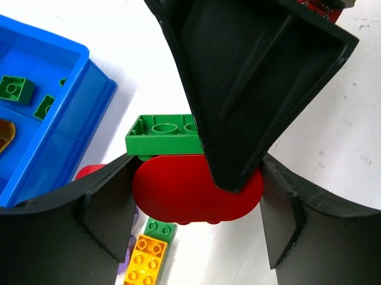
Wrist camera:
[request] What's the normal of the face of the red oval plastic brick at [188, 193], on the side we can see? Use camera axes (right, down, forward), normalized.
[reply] x=-0.02, y=0.42, z=-0.91
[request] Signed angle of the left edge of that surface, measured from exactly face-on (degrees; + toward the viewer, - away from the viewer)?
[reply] -2
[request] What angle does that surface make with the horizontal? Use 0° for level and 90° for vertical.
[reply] 36°
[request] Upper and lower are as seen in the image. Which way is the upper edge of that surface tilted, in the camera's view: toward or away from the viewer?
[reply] toward
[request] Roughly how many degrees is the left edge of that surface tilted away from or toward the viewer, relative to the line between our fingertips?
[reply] toward by 3°
